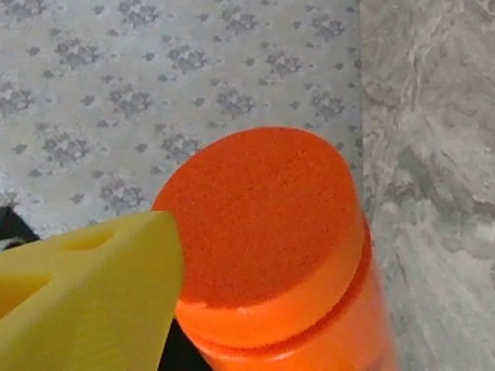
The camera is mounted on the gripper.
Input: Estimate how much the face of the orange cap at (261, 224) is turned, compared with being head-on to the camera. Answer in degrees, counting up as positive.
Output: 27
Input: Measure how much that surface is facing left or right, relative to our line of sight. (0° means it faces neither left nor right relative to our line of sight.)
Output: 17° left
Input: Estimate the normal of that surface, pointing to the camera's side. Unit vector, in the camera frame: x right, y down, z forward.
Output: x=-0.27, y=-0.50, z=-0.82
